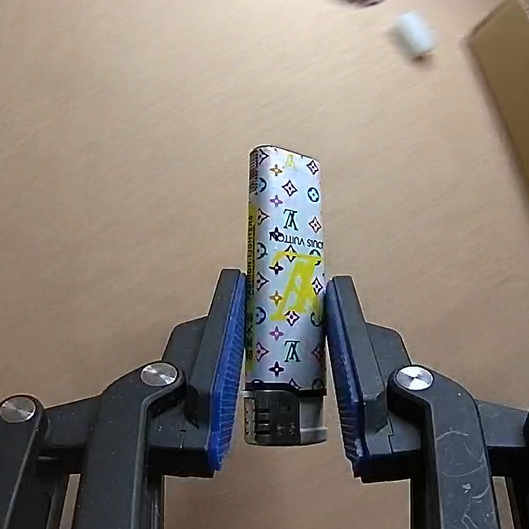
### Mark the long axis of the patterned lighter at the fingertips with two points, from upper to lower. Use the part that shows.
(289,146) and (281,445)

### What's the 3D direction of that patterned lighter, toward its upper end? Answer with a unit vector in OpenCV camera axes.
(0.04, -0.96, 0.28)

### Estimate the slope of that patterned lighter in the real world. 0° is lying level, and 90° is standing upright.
1 degree.

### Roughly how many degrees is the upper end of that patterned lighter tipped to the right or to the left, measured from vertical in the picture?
Right by 2 degrees.

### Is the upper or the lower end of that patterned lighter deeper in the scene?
Upper.

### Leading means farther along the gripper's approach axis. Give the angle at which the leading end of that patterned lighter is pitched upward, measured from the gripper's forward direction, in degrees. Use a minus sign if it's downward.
46

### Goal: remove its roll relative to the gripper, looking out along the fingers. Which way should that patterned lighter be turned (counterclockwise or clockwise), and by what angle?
Turn it CCW by 2 degrees.

